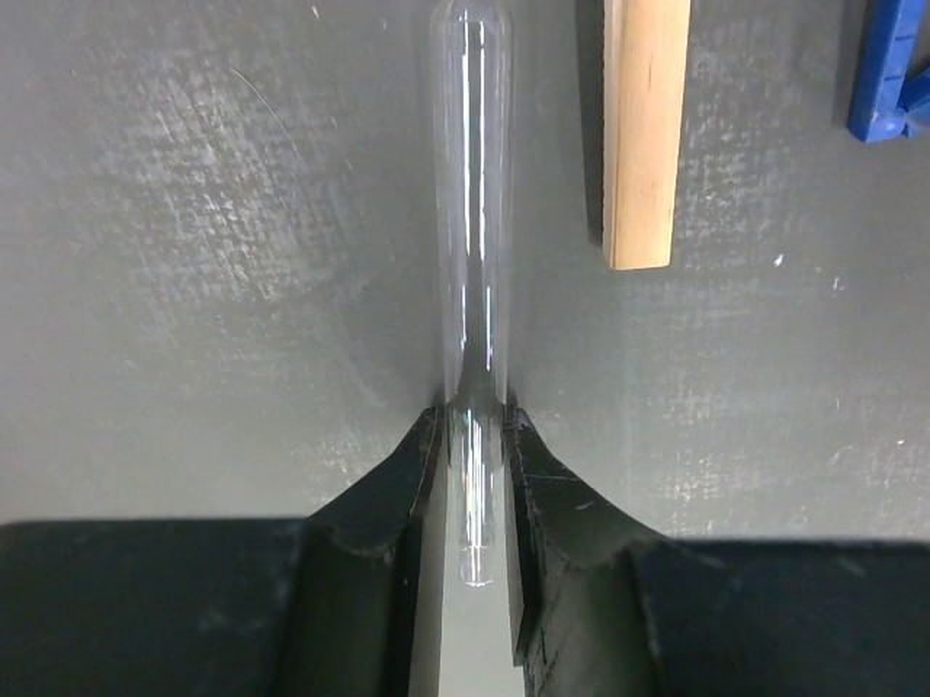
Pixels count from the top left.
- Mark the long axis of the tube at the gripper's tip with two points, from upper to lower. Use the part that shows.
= 470,0 and 477,585
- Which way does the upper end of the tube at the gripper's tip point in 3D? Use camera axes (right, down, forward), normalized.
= [-0.02, -0.86, -0.51]
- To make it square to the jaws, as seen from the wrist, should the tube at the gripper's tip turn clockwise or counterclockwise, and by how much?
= 0°
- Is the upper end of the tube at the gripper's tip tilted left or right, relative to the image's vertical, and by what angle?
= left by 1°
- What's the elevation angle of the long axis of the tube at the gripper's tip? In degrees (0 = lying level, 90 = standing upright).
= 1°
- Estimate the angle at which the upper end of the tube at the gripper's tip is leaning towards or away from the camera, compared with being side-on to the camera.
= towards the camera by 34°
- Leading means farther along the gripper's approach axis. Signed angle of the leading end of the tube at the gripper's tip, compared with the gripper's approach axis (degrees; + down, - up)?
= -71
